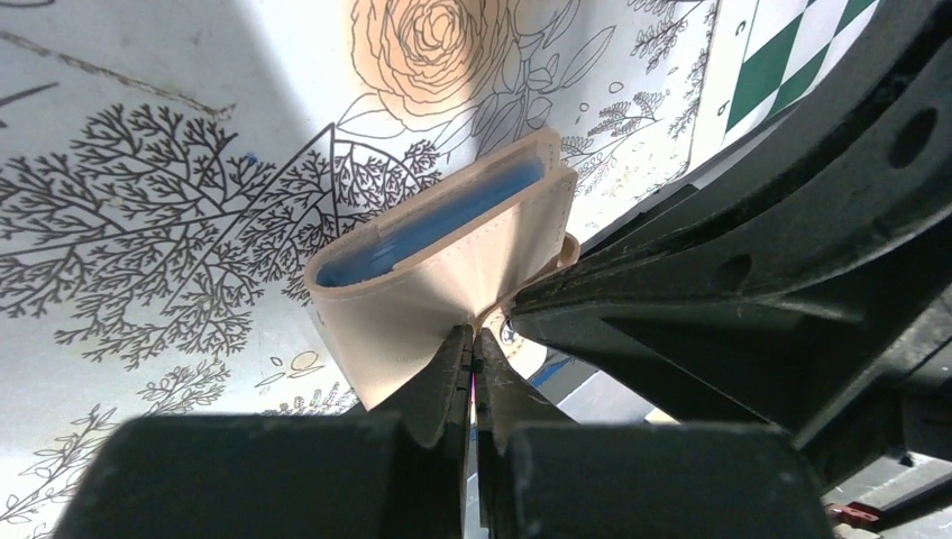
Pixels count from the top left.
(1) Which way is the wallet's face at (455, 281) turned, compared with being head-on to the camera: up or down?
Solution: down
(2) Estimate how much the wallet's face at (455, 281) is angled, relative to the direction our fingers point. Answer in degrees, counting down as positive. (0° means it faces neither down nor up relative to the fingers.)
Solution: 1
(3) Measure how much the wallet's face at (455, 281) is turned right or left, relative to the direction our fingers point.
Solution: right by 36°
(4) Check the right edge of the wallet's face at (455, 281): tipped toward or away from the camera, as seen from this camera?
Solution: away
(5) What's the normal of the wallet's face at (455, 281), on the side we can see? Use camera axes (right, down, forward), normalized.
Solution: (0.59, 0.62, -0.52)
